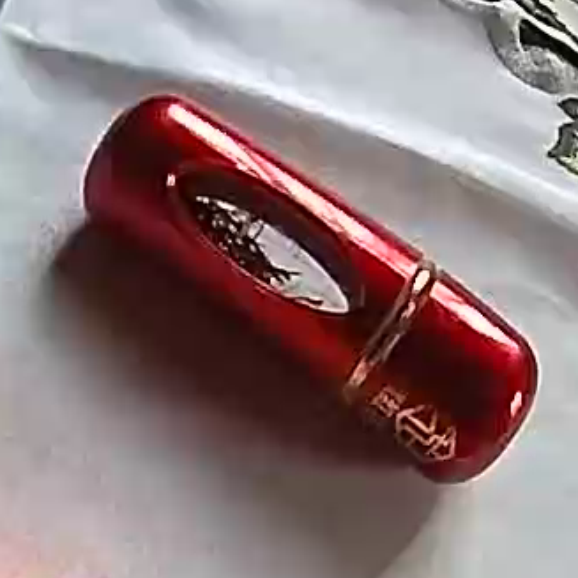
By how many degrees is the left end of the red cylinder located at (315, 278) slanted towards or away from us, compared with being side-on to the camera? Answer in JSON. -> {"direction": "away", "degrees": 5}
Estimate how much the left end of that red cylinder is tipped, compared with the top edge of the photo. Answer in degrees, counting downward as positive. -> -36
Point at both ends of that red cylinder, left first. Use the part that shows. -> (104, 137) and (515, 433)
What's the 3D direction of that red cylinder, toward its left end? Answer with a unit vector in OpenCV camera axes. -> [-0.82, -0.57, 0.10]
